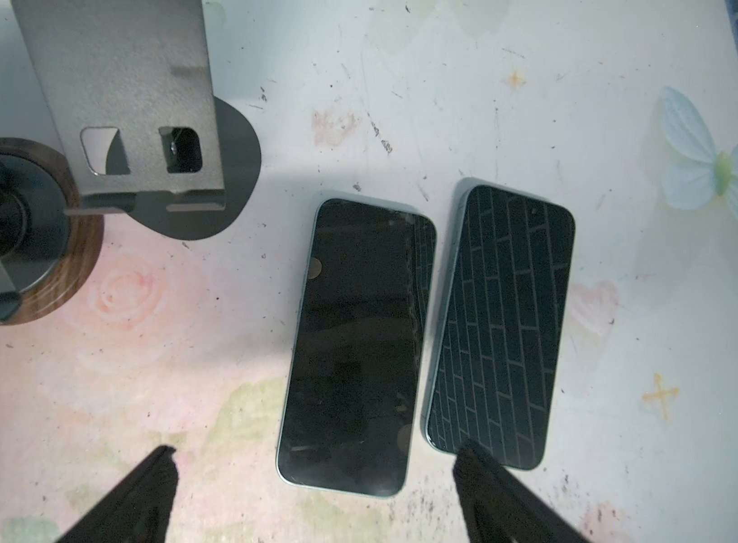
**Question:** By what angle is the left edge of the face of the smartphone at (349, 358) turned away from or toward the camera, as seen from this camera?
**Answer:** 11° toward

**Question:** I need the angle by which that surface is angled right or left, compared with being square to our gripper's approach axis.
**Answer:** 4° right

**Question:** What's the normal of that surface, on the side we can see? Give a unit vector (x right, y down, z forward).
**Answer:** (0.26, -0.12, -0.96)

